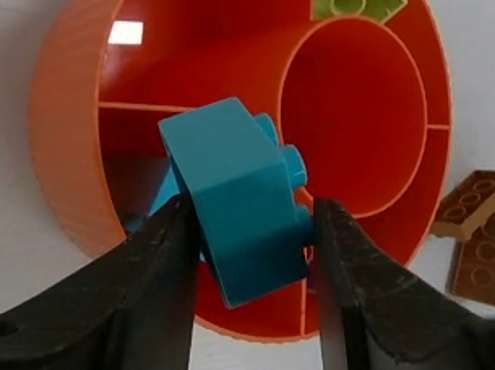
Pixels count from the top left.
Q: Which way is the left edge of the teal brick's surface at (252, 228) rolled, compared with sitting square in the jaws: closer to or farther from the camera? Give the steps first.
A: Normal (right, down, forward): [0.19, 0.43, -0.88]
Line between the fingertips: [1.00, -0.01, -0.05]
Result: closer to the camera
